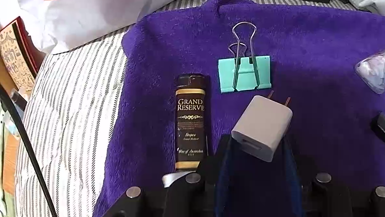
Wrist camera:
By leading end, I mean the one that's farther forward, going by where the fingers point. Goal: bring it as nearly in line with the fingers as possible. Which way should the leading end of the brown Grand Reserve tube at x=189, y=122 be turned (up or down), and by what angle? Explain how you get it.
Ends: upper x=189, y=73; lower x=192, y=171
Axis, lower to upper (right, down, forward): (-0.01, -0.89, 0.45)
Fingers: (0.29, -0.36, 0.89)
Result: Turn it down by 43°.
